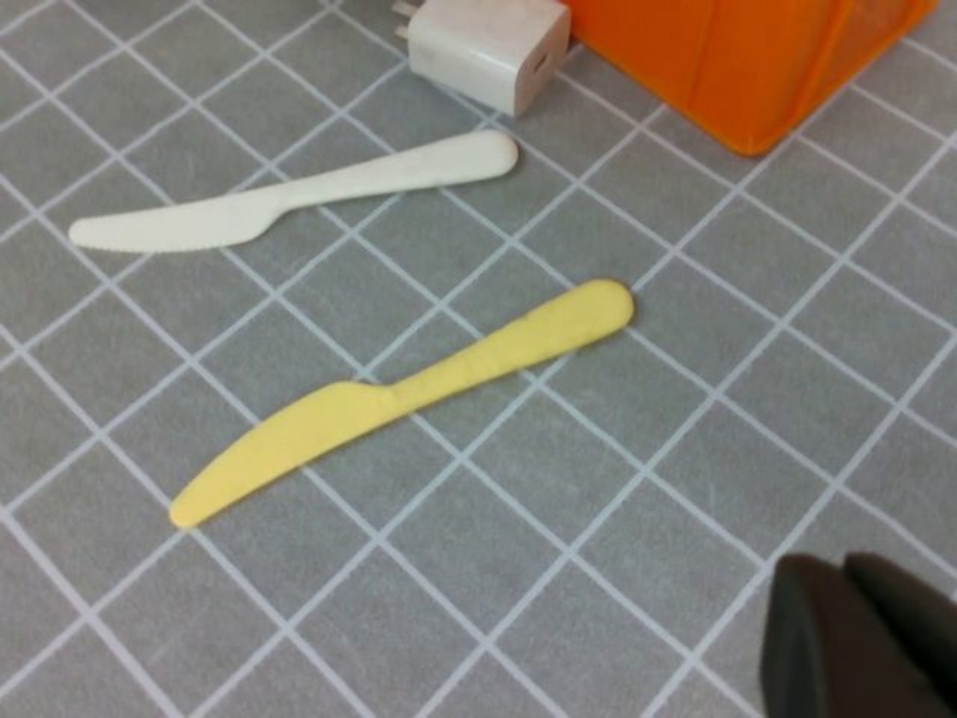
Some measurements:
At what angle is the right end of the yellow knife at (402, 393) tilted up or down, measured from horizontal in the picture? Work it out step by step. Ends: right (631, 295); left (160, 497)
Result: up by 23°
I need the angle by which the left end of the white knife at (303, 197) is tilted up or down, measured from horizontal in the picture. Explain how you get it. Ends: left (75, 253); right (515, 142)
Result: down by 14°
